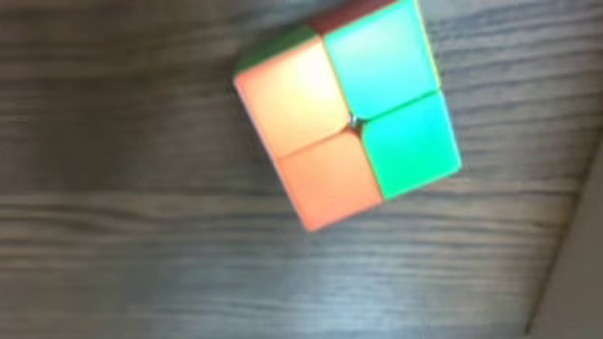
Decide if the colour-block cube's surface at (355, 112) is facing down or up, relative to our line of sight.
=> Down
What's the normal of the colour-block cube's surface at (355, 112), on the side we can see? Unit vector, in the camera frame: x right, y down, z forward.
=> (0.03, 0.30, -0.95)
